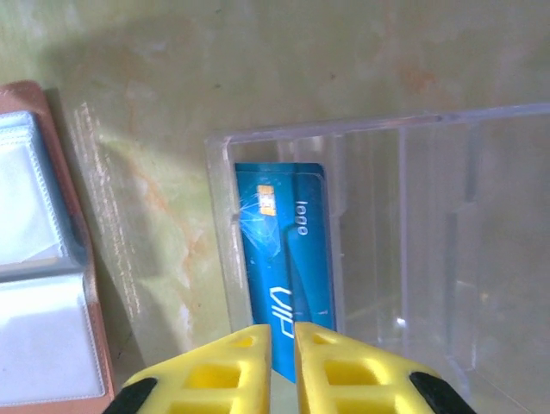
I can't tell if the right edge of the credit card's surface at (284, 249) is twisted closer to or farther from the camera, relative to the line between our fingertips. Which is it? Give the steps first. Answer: Normal (right, down, forward): (-0.70, 0.20, -0.69)
Line between the fingertips: (1.00, -0.03, -0.02)
Result: Closer to the camera.
